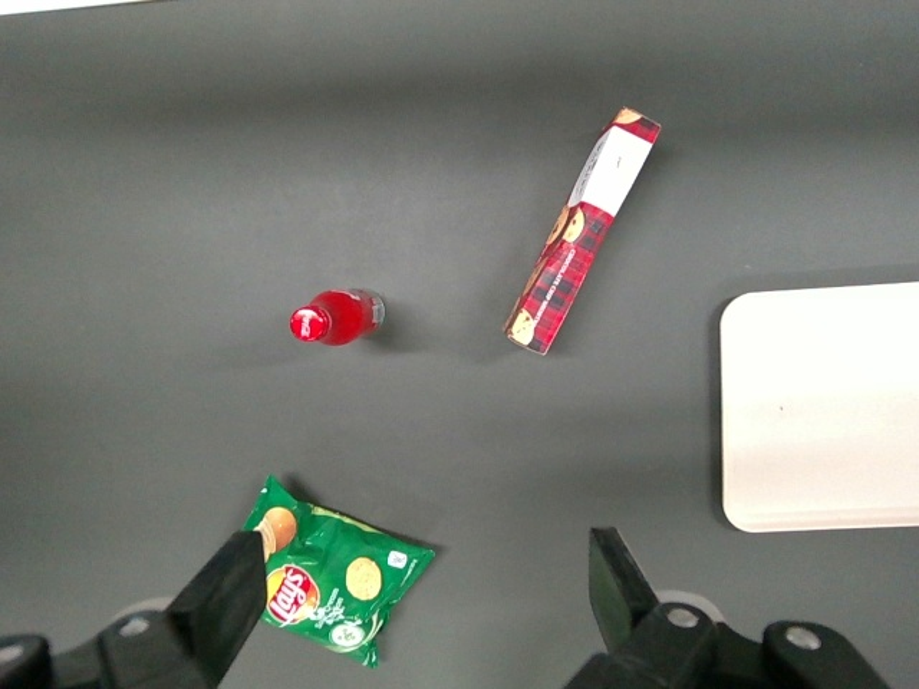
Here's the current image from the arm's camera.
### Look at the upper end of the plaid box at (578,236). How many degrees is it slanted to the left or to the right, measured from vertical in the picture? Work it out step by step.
Ends: upper (638,113); lower (523,346)
Result: Right by 26 degrees

